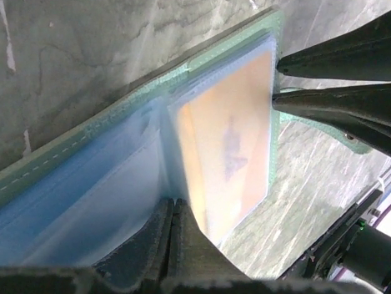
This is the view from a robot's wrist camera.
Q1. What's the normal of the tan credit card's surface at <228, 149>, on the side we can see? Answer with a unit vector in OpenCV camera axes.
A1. x=0.73, y=0.36, z=-0.59

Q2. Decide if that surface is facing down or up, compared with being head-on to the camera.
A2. Down

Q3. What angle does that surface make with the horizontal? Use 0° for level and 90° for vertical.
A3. 2 deg

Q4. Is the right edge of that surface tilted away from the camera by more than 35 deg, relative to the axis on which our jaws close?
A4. Yes

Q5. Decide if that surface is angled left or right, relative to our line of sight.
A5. Right

